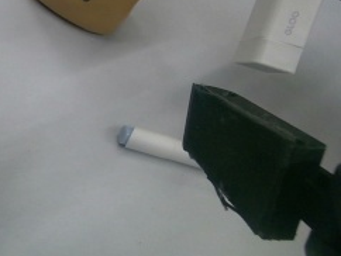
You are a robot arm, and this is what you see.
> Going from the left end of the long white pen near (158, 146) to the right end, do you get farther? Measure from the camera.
yes
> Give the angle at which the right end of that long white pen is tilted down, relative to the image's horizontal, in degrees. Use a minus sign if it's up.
20
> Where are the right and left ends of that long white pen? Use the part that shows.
(201, 161) and (119, 132)
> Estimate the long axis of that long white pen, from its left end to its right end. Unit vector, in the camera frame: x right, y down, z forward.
x=0.78, y=0.30, z=0.55
